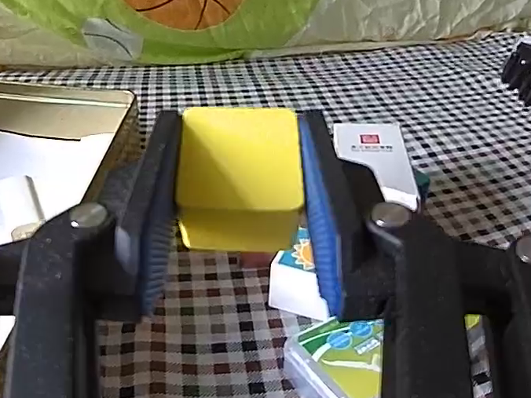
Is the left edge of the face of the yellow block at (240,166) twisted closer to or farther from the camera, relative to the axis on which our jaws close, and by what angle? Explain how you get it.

Normal (right, down, forward): [-0.01, -0.42, -0.91]
Line between the fingertips: [1.00, -0.01, 0.07]
Result: farther by 4 deg

